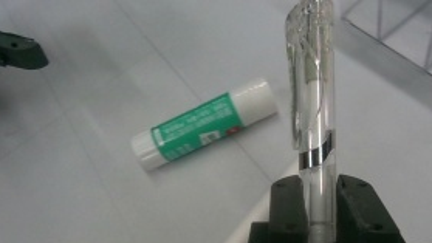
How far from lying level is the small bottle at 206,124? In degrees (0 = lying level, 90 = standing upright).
0 degrees

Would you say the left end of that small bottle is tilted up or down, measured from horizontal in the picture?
Down

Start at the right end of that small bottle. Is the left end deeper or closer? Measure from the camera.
Deeper

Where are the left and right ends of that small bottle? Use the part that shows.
136,156 and 271,93

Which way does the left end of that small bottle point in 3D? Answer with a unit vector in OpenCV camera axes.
[-0.89, 0.43, 0.13]

